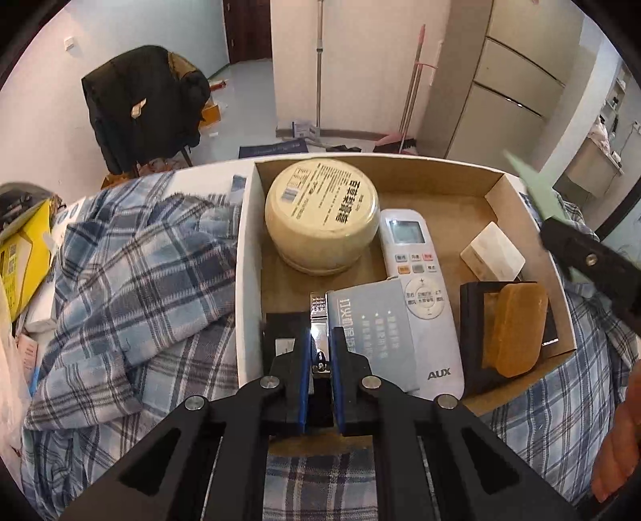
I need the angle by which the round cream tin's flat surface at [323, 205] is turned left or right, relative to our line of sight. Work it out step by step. Normal (right, down, forward): [0.06, -0.43, -0.90]
Result: Right by 5 degrees
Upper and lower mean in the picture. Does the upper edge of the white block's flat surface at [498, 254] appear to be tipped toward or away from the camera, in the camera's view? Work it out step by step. Normal (right, down, forward): [0.01, -0.47, -0.88]
Result: Away
